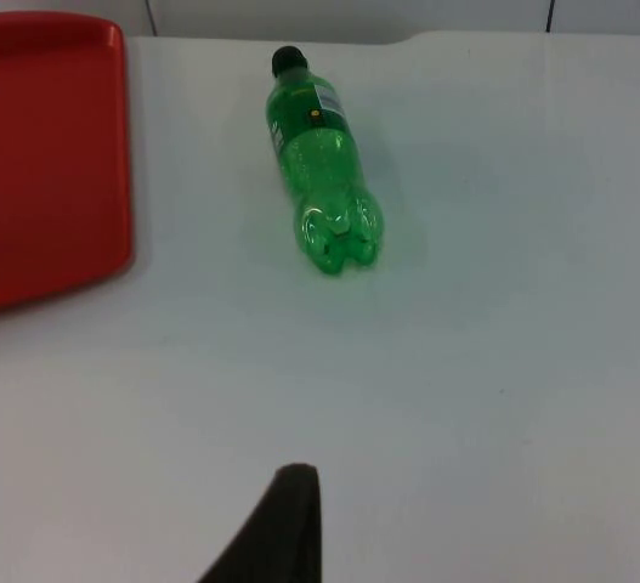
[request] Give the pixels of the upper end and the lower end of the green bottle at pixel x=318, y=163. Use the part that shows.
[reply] x=284, y=47 and x=350, y=270
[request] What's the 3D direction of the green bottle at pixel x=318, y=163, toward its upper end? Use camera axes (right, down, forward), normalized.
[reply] [-0.21, -0.79, 0.58]
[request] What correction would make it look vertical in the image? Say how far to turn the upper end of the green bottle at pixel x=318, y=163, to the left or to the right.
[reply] turn it 17° right
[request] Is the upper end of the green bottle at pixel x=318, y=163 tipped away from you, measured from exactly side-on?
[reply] yes
